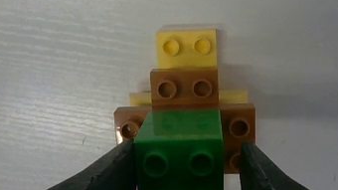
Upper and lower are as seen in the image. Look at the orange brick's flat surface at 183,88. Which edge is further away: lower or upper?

lower

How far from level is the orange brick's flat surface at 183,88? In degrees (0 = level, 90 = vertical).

3°

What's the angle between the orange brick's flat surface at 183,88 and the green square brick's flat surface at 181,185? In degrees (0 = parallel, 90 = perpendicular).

3°

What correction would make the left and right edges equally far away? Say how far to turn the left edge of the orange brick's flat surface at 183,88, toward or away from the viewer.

turn it 6° toward the viewer

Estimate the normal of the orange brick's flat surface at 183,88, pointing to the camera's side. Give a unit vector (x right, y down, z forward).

[-0.14, 0.21, -0.97]

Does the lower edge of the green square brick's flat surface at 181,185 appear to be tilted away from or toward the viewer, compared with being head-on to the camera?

away

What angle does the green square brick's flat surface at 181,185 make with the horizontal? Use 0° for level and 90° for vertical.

2°

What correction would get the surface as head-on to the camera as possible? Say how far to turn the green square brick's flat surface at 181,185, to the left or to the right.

turn it 3° right

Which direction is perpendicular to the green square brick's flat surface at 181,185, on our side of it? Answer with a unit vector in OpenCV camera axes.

[-0.08, 0.20, -0.98]

